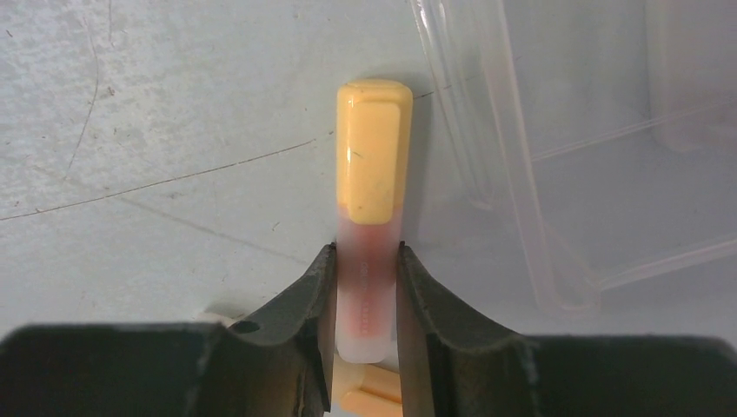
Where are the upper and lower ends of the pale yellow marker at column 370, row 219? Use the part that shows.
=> column 378, row 79 and column 361, row 362
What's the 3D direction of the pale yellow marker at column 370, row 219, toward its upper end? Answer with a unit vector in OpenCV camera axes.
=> x=0.05, y=-0.89, z=-0.46
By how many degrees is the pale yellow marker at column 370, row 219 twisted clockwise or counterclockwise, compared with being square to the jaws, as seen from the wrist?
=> CW by 3 degrees.
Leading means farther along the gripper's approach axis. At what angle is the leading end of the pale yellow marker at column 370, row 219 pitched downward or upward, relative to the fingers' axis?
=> Up by 66 degrees.
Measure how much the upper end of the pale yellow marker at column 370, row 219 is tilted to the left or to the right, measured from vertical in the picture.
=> Right by 3 degrees.
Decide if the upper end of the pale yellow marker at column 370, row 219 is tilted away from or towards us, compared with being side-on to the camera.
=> Towards.
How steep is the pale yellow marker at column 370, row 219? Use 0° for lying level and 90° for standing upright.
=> 1 degree.
